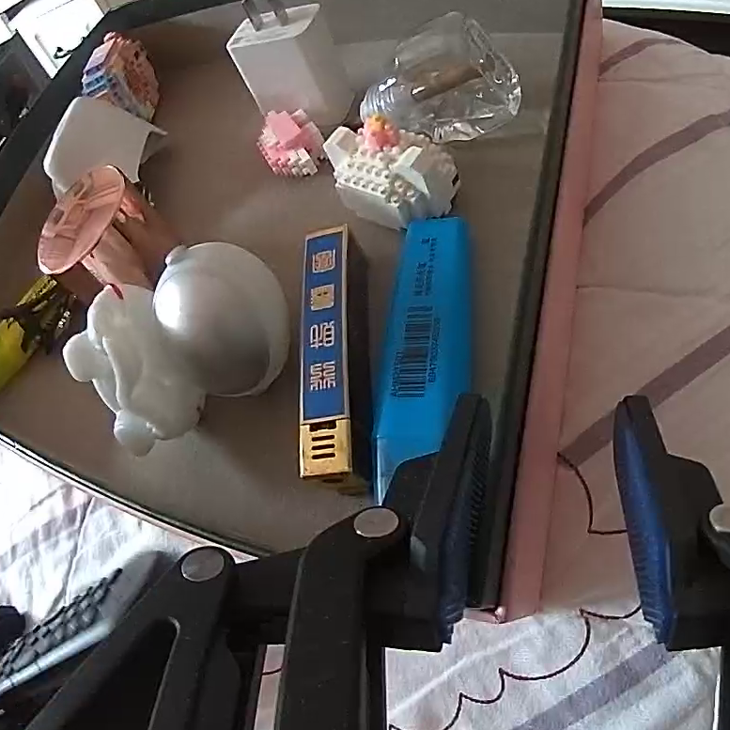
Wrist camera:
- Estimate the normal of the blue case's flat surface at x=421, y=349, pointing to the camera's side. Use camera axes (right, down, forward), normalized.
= x=-0.34, y=-0.46, z=-0.82
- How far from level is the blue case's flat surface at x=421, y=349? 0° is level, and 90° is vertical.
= 5 degrees
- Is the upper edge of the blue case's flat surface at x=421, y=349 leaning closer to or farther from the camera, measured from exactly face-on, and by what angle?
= farther by 30 degrees
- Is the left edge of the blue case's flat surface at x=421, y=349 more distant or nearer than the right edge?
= more distant
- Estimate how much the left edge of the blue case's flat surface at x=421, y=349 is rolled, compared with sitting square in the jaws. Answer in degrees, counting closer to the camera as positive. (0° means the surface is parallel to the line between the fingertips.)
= -5
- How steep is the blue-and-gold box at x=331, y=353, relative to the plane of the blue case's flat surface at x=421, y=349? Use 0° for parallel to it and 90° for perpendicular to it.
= 4 degrees
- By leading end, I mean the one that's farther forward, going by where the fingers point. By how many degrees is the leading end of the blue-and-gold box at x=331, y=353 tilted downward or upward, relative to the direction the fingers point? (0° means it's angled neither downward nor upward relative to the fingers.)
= up by 42 degrees
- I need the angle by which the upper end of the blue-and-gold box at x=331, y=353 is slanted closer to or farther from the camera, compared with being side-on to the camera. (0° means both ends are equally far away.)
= farther by 28 degrees
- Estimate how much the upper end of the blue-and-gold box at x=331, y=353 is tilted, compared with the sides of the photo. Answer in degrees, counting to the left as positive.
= 1
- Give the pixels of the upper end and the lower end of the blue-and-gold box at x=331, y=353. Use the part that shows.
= x=333, y=224 and x=336, y=482
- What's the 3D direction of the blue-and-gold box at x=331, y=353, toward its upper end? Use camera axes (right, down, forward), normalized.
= x=-0.03, y=-0.90, z=0.43
